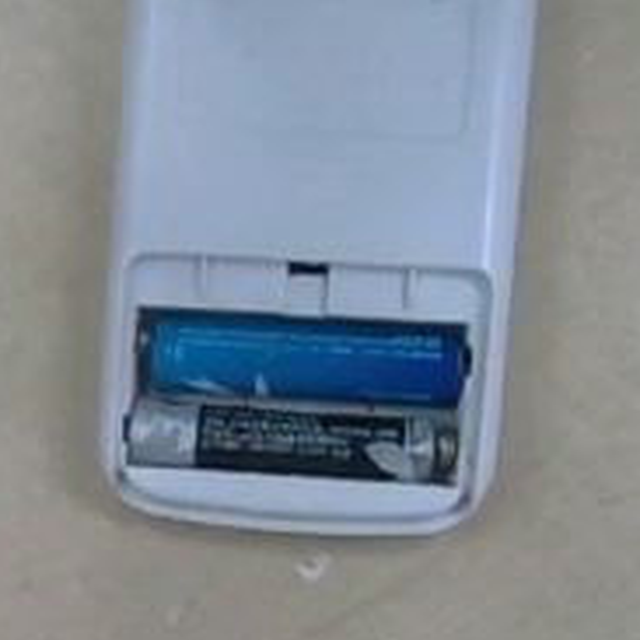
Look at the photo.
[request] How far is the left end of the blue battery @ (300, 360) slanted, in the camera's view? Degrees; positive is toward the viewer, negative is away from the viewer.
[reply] -3
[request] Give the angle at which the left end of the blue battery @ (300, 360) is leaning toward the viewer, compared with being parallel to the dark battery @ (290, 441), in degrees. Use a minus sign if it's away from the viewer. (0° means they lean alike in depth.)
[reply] 2
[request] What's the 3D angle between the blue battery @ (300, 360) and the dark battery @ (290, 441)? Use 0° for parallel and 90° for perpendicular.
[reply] 2°
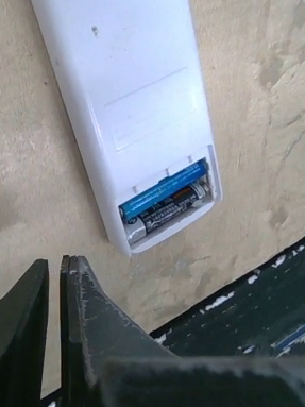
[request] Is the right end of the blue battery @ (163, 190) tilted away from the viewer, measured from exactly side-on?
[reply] yes
